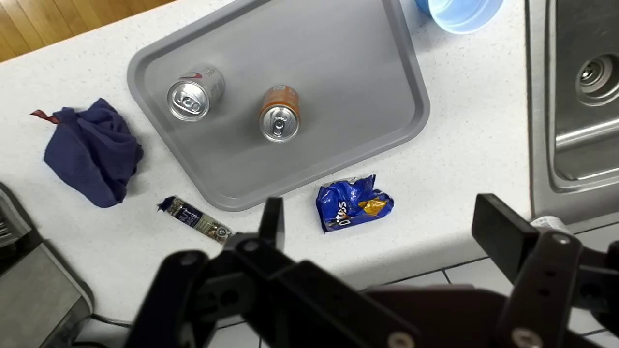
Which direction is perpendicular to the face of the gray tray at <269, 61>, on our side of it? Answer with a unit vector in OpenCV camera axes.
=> (0.04, 0.46, -0.89)
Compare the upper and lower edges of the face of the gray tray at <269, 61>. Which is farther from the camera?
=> the lower edge
